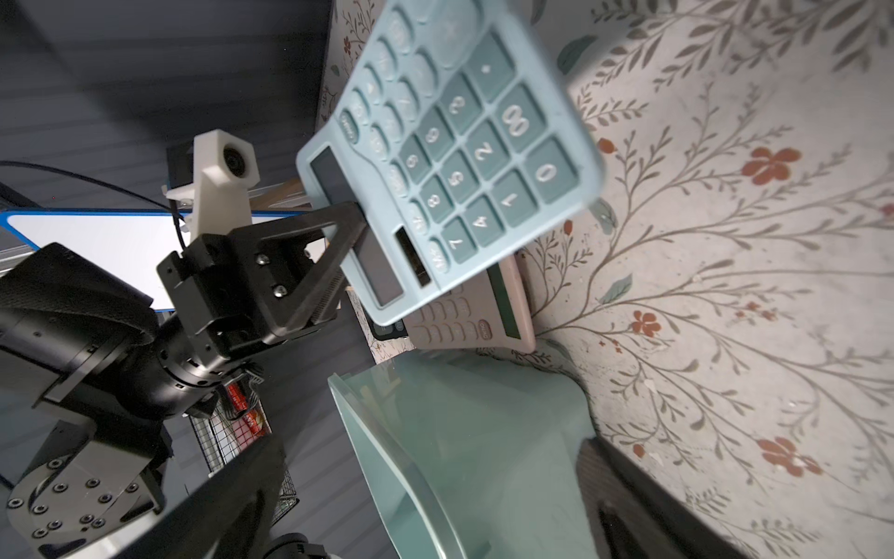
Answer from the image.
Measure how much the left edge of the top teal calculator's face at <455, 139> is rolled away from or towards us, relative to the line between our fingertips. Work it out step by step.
Normal (right, down, forward): [-0.57, 0.34, -0.75]
Line between the fingertips: [1.00, 0.01, 0.04]
Result: 37° away

